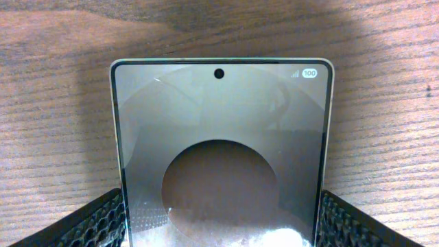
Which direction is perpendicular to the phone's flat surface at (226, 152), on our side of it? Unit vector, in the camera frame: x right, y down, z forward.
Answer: (0.00, 0.22, -0.98)
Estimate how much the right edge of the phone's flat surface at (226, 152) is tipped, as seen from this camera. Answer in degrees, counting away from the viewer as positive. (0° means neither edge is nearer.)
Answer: 2
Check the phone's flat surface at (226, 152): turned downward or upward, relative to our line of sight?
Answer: Down.
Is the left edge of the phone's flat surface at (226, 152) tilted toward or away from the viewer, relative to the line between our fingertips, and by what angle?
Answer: Toward by 1 degree.
